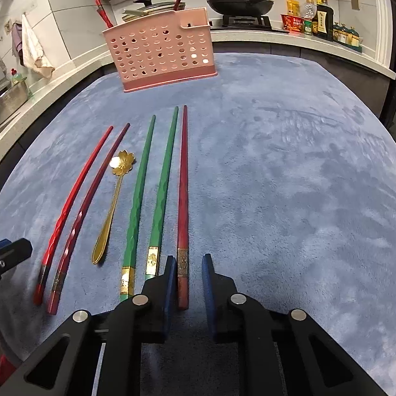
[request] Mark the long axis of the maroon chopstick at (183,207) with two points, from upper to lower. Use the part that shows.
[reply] (185,105) and (182,310)
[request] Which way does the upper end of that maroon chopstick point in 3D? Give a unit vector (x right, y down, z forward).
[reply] [-0.03, -0.79, 0.61]
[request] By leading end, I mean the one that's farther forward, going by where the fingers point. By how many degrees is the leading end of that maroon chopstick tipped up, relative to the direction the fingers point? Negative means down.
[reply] 42
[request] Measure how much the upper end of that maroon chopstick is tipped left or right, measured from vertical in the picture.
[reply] right by 1°
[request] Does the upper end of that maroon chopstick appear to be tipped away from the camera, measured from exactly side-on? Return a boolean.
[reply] true
